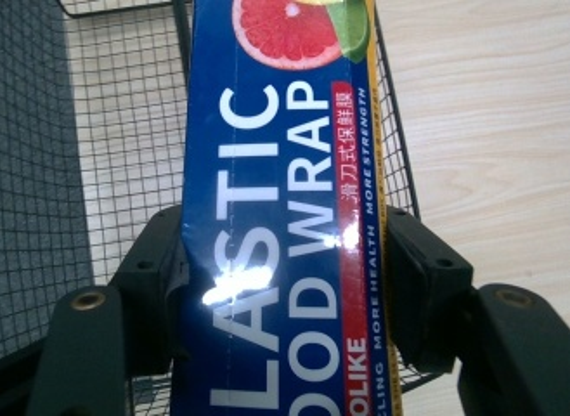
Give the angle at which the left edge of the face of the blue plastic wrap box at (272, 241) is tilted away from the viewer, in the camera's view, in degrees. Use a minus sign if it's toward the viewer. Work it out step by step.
Normal (right, down, forward): [-0.01, -0.24, -0.97]
Result: 3
